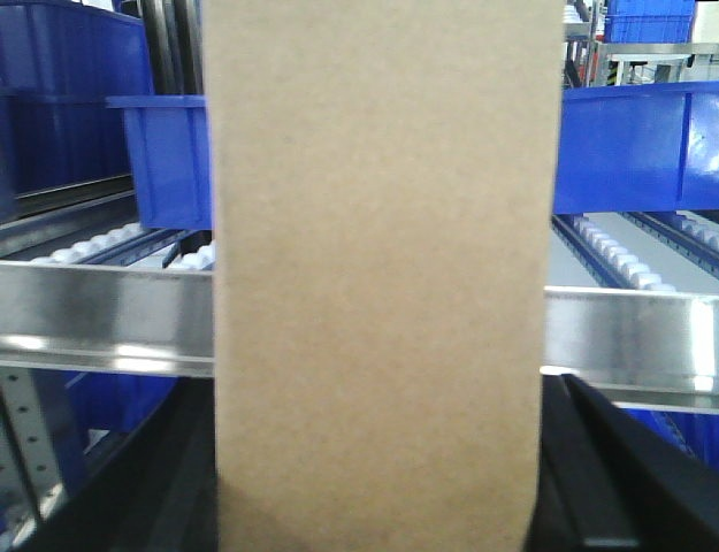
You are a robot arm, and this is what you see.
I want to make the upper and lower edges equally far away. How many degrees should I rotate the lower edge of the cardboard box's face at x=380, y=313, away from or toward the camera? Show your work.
Normal (right, down, forward): (0.01, 0.23, -0.97)
Result: turn it 17° toward the camera

